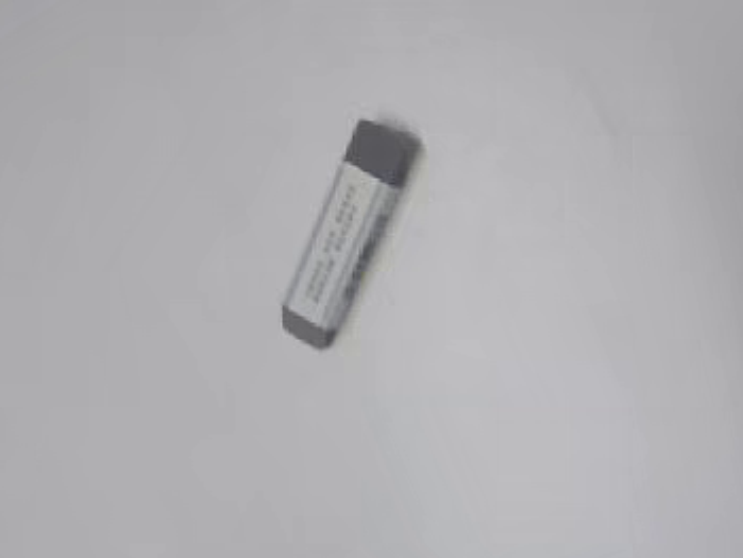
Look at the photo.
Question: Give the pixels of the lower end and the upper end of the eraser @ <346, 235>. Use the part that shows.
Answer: <301, 341> and <392, 125>

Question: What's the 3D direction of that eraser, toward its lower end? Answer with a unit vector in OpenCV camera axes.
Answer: (-0.40, 0.89, 0.20)

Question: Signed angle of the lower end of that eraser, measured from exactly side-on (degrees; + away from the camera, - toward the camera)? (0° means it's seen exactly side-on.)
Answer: 10

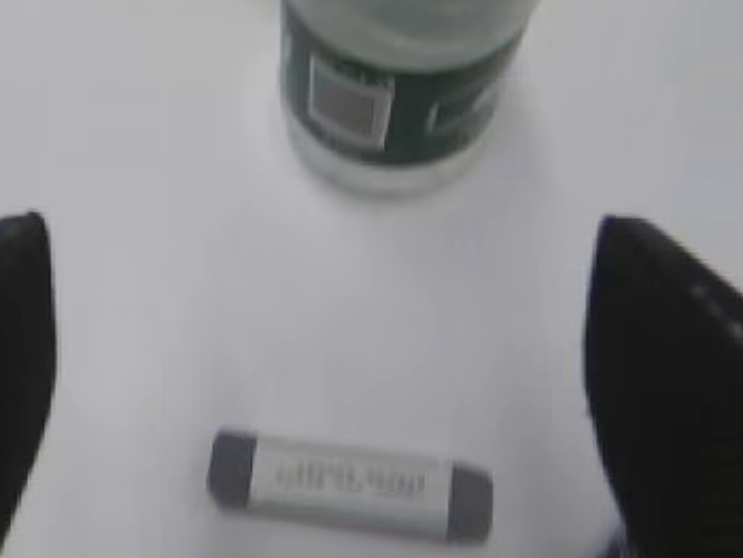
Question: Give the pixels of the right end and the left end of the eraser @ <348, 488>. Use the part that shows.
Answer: <492, 507> and <208, 469>

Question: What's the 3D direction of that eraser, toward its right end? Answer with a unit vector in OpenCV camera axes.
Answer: (0.99, 0.10, 0.03)

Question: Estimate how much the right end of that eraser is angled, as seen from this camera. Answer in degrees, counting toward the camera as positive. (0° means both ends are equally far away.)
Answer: -2

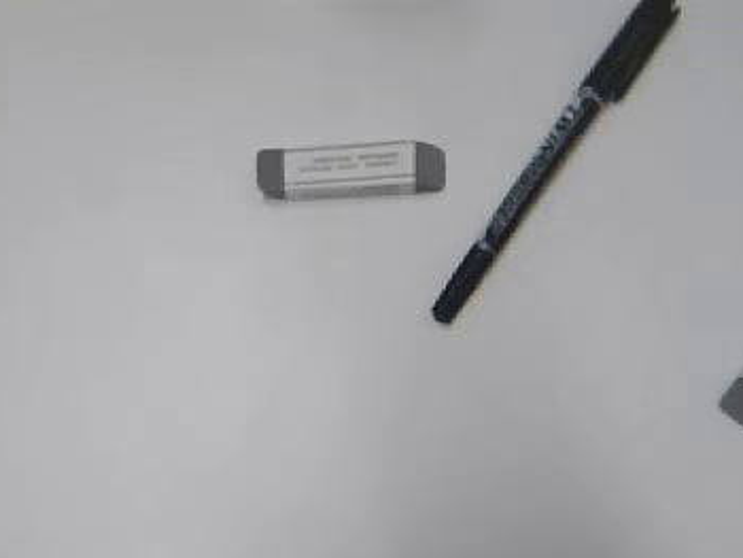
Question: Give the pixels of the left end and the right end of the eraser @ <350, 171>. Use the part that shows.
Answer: <257, 177> and <444, 165>

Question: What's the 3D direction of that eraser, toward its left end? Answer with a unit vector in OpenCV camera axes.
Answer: (-1.00, 0.04, 0.00)

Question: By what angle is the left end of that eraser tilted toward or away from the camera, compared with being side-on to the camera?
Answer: 1° away

